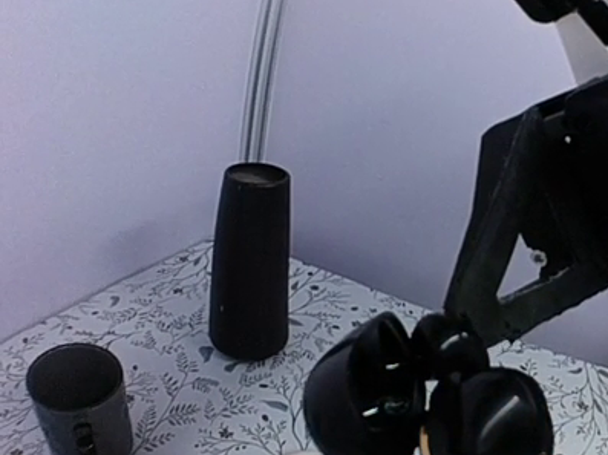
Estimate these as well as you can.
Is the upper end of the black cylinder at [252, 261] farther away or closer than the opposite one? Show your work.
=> Ends: upper [259, 163]; lower [249, 360]
Axis, lower to upper (right, down, forward): [0.10, -0.93, -0.36]
Result: Closer.
